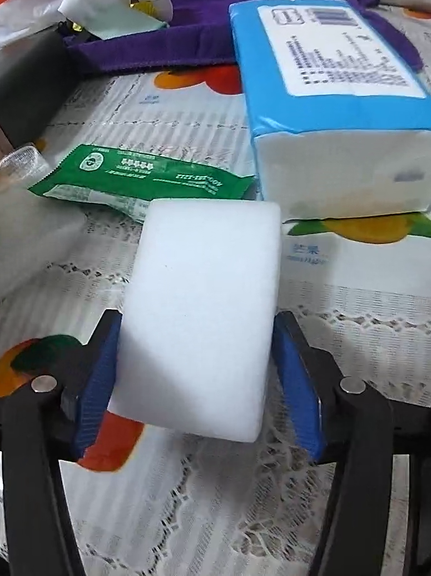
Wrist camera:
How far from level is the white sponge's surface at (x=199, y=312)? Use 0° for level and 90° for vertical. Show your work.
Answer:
Normal (right, down, forward): [-0.13, -0.23, -0.97]
Up: [-0.13, -0.44, -0.89]
Result: 13°
